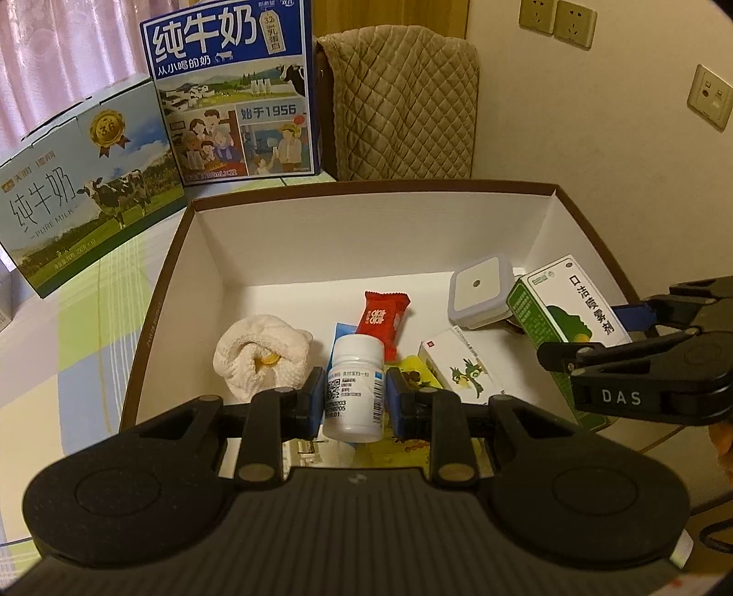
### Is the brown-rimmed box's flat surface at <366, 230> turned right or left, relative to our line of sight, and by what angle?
8° right

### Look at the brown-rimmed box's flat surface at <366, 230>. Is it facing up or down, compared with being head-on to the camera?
down

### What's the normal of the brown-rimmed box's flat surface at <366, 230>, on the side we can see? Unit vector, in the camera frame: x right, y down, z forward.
x=0.11, y=0.78, z=-0.62

